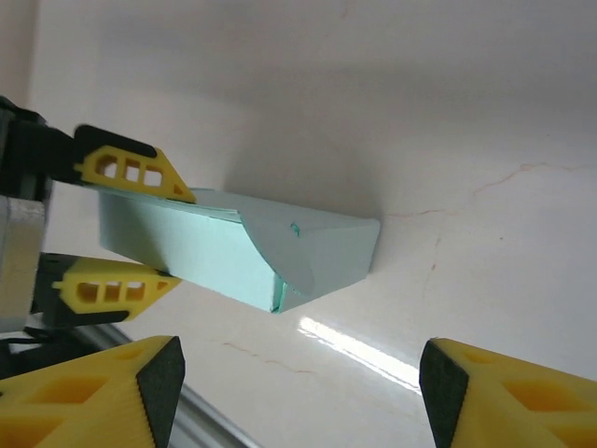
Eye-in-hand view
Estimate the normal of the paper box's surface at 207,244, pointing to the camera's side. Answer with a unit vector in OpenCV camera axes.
(-0.54, 0.14, -0.83)
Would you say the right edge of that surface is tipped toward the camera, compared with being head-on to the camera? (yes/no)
Yes.
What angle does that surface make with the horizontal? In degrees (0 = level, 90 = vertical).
8°.
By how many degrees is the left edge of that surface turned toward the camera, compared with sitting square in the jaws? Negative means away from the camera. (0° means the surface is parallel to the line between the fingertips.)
-32
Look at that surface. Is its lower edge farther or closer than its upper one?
Farther.
